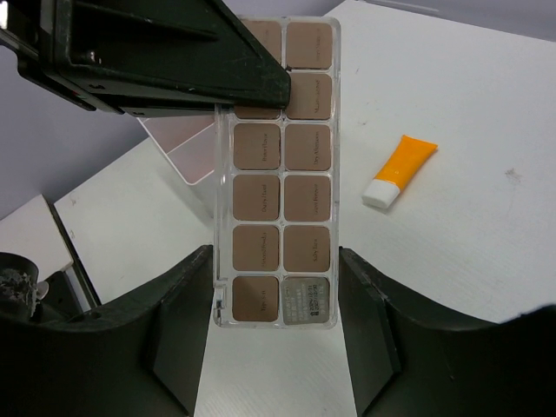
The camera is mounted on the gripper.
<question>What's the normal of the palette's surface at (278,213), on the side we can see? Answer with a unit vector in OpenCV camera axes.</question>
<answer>(0.12, 0.00, -0.99)</answer>
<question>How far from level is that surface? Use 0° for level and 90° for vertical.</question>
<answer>42 degrees</answer>
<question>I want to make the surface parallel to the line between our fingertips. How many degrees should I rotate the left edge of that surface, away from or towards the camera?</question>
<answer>turn it away from the camera by 8 degrees</answer>
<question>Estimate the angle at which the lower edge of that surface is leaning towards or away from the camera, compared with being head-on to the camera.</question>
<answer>away from the camera by 1 degree</answer>
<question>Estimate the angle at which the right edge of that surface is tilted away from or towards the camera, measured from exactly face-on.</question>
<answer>away from the camera by 7 degrees</answer>
